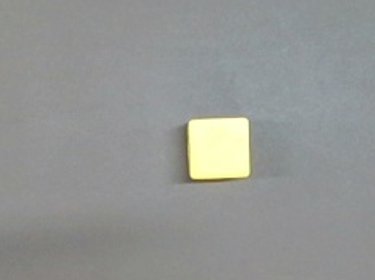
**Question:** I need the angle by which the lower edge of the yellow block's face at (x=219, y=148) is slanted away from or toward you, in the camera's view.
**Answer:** 2° toward.

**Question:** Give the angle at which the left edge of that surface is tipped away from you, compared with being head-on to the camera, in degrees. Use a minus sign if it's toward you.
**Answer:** 0

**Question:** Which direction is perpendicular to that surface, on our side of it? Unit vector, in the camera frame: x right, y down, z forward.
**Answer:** (-0.05, -0.05, -1.00)

